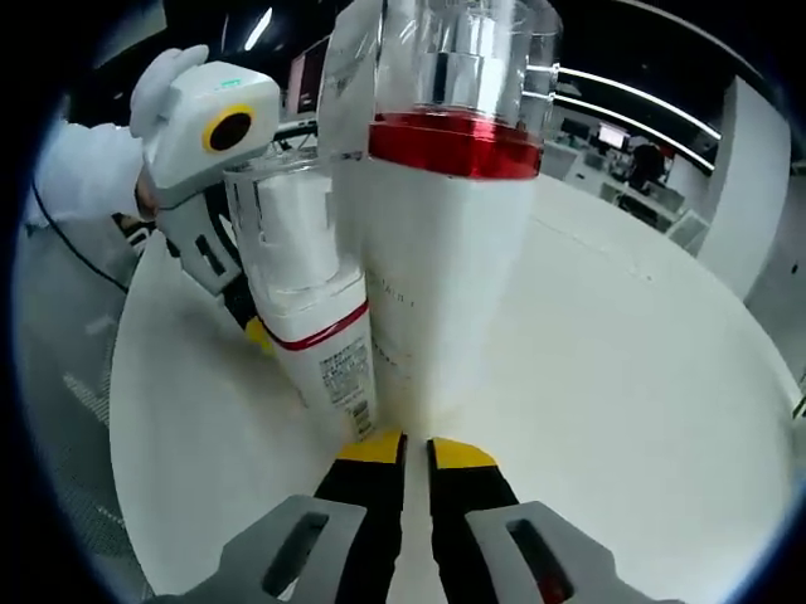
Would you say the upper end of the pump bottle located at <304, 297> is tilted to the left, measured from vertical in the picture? Yes.
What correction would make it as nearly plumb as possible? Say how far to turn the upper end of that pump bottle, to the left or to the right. Turn it 5 degrees right.
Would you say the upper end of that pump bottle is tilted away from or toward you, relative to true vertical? Away.
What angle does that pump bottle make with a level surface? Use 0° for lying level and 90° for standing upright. 79 degrees.
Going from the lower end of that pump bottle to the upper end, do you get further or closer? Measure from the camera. Closer.
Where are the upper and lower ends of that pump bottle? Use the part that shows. <266, 151> and <365, 437>
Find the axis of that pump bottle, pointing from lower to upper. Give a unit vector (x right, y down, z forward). [-0.11, -0.83, -0.55]
